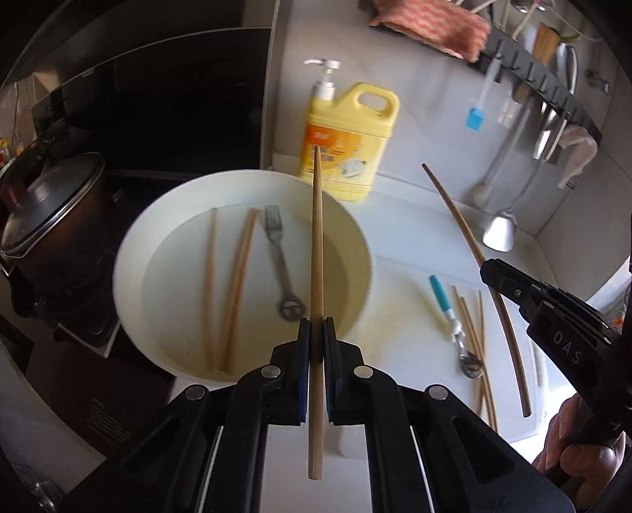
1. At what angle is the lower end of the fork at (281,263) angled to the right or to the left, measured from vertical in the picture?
Right by 11°
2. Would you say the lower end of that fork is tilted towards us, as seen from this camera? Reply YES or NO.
YES
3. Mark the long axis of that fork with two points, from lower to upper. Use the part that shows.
(293,322) and (270,205)
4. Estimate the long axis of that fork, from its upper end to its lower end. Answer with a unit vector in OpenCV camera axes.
(0.24, 0.79, -0.57)
